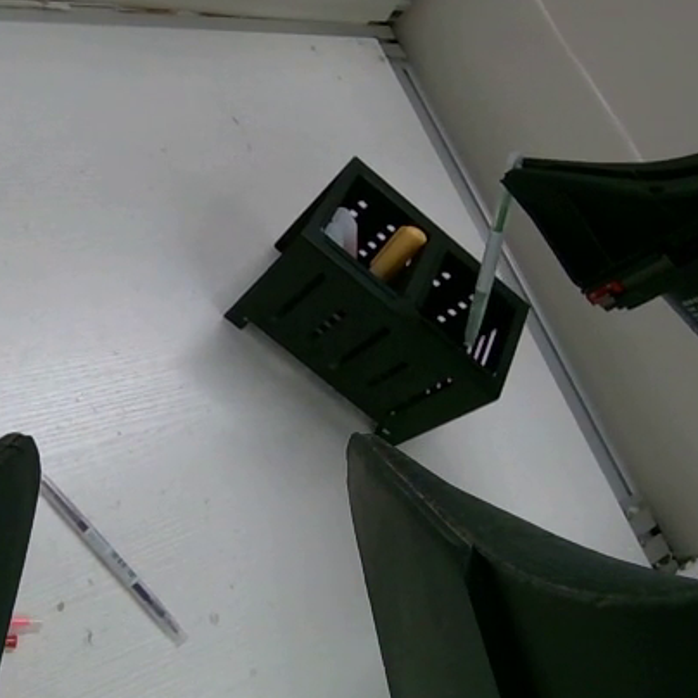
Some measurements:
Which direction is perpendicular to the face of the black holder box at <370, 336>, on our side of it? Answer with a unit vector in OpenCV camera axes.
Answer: x=-0.36, y=0.67, z=-0.65
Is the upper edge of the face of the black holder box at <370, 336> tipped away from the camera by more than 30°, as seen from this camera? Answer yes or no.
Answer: No.
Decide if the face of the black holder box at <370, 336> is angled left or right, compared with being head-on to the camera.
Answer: Left.
